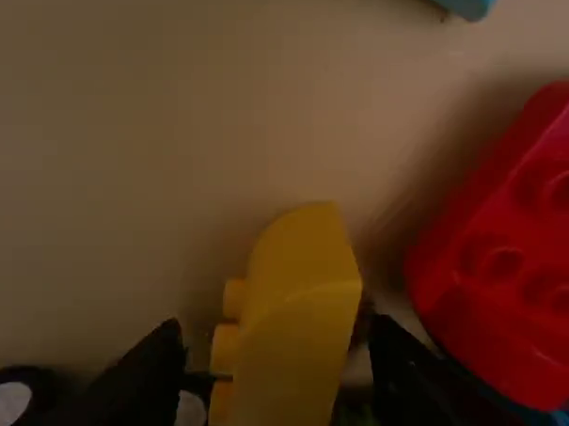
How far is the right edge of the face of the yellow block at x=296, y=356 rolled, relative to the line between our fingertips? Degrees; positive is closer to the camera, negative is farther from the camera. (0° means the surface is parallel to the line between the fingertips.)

2

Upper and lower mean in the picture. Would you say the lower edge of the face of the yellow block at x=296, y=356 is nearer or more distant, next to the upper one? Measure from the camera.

more distant

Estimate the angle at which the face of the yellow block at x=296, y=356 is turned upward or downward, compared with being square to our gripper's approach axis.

1 degree up

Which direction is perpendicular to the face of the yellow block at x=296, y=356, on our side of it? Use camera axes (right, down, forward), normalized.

[-0.02, 0.44, -0.90]

